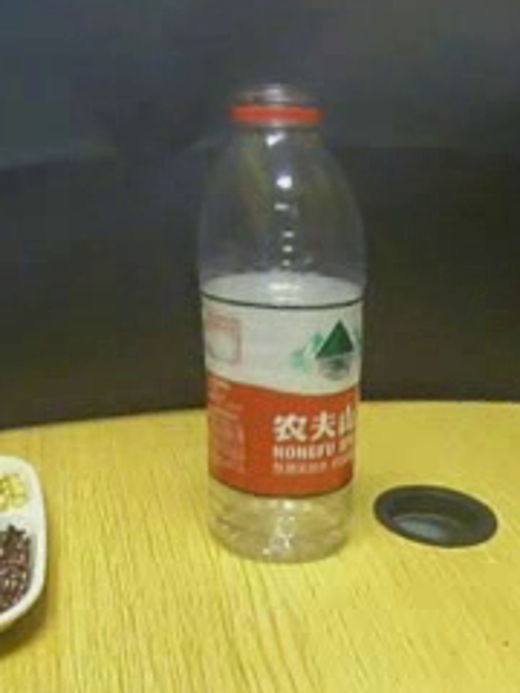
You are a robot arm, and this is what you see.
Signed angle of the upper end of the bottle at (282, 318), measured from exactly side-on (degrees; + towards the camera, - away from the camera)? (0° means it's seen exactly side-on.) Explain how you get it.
Ends: upper (271, 85); lower (278, 559)
Axis, lower to upper (right, down, forward): x=0.01, y=-0.98, z=-0.17
Result: 9
